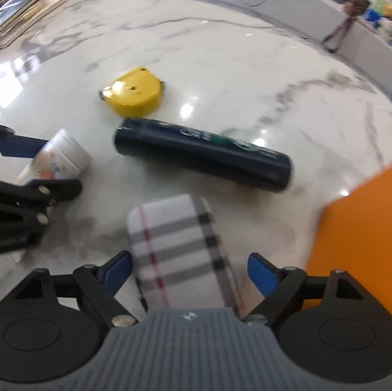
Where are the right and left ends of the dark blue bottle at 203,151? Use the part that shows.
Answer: 290,177 and 114,132
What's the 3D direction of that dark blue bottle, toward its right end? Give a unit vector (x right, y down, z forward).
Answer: [0.97, 0.24, 0.04]
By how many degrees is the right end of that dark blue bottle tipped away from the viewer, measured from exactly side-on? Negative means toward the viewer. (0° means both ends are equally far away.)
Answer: 2
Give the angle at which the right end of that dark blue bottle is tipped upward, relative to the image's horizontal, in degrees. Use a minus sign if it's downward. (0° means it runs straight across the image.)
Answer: -14
